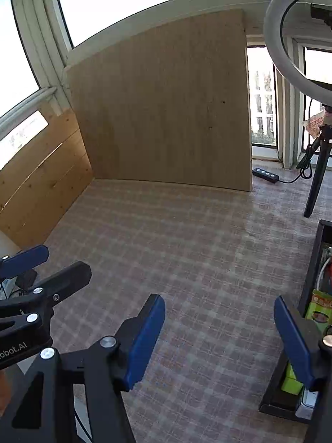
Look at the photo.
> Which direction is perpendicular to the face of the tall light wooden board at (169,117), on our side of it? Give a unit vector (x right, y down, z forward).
x=-0.52, y=0.59, z=-0.61
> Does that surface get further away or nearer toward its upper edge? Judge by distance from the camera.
nearer
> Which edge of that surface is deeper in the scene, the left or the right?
left
